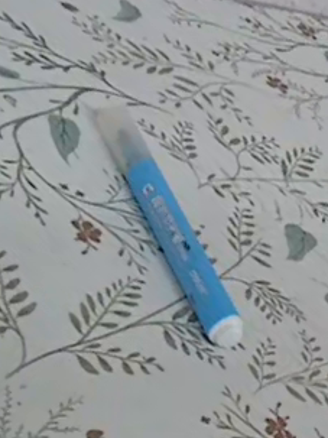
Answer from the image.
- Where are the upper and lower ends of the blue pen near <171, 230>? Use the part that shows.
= <105, 106> and <233, 345>
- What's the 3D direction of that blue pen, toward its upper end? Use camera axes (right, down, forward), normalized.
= [-0.35, -0.66, 0.67]
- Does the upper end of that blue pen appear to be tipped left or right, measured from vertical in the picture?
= Left.
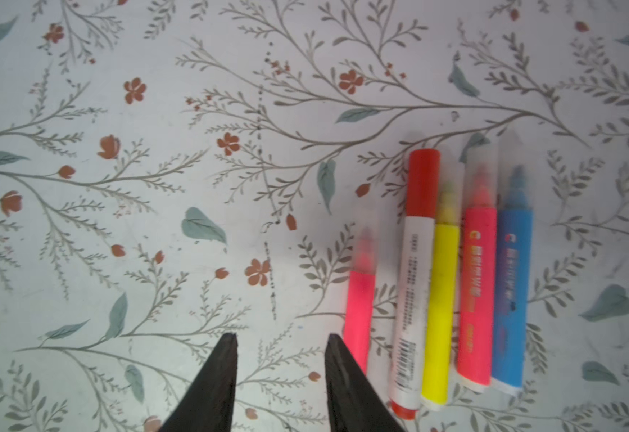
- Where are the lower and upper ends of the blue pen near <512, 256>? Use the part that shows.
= <507, 393> and <517, 129>
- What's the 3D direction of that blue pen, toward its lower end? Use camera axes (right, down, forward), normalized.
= [-0.14, 0.98, -0.12]
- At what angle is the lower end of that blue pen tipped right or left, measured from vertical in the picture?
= Left by 2 degrees.
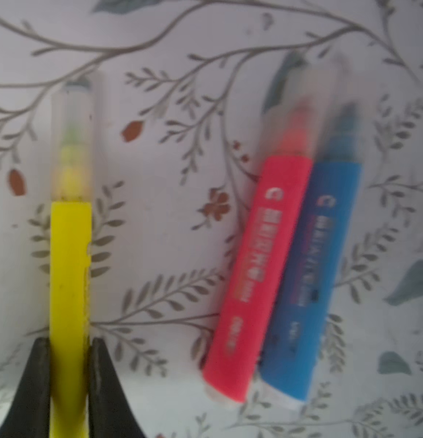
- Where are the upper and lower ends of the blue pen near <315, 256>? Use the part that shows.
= <356, 101> and <276, 401>
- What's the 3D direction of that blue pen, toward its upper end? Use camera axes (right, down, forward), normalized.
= [0.24, -0.96, 0.11]
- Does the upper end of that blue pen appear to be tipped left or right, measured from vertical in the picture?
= Right.
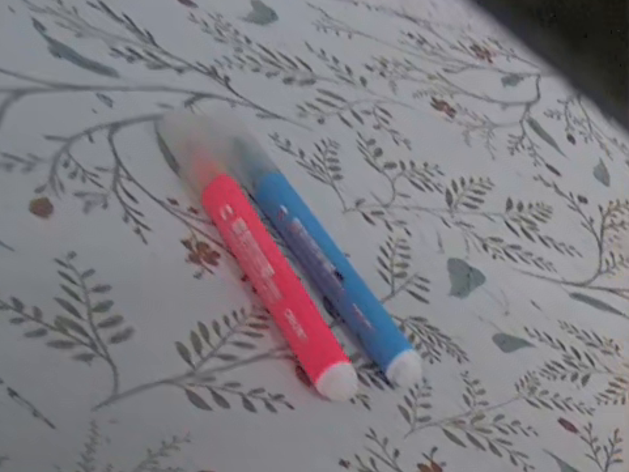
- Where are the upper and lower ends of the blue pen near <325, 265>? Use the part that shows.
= <225, 129> and <411, 383>
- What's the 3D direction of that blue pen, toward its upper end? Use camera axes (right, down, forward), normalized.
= [-0.45, -0.61, 0.65]
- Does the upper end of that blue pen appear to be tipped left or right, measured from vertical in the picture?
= Left.
